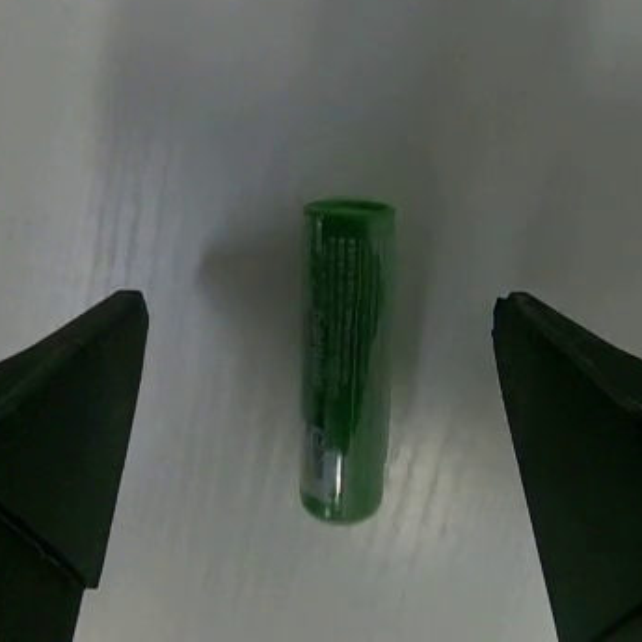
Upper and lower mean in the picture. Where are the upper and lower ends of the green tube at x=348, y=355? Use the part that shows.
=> x=353, y=200 and x=342, y=522
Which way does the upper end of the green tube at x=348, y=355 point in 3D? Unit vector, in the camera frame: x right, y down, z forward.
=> (0.03, -0.95, -0.30)
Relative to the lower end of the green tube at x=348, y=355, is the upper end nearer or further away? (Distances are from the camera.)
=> nearer
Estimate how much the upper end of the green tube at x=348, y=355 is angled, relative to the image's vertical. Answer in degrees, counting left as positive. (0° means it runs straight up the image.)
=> -2
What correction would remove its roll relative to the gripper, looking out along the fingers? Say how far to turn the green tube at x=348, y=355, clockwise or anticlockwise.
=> turn it anticlockwise by 3 degrees
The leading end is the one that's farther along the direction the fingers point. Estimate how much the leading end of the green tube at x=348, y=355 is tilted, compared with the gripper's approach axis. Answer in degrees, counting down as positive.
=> -50
